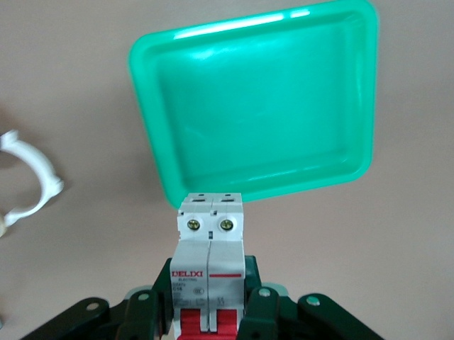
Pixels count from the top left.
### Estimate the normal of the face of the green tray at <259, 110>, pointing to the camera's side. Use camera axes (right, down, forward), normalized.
x=0.08, y=0.38, z=-0.92

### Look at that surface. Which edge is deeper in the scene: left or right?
Right

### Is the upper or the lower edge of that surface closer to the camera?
Upper

